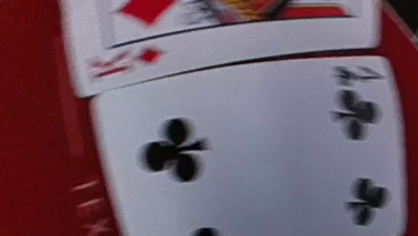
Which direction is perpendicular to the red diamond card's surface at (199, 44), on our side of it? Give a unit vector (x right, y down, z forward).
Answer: x=0.25, y=-0.09, z=-0.96
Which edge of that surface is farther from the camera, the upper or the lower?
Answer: The upper edge.
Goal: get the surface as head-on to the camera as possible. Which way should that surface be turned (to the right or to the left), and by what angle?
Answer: Turn it to the left by 14 deg.
